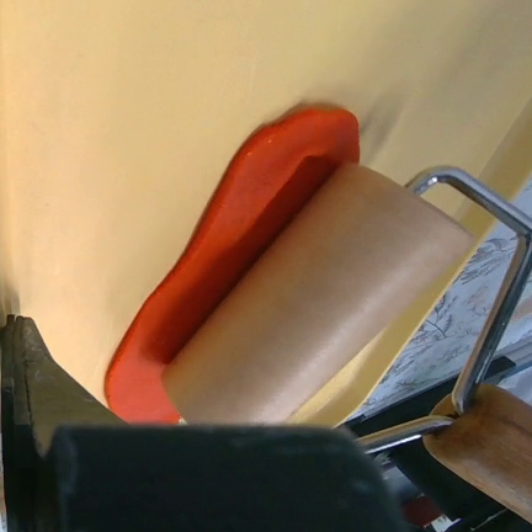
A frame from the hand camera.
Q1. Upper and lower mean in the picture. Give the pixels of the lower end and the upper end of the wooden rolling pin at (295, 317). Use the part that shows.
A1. (190, 424) and (415, 193)

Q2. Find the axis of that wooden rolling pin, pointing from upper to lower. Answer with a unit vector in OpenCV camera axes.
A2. [-0.64, 0.77, 0.07]

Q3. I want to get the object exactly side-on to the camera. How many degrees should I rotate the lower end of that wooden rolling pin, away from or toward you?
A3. Turn it 6° toward me.

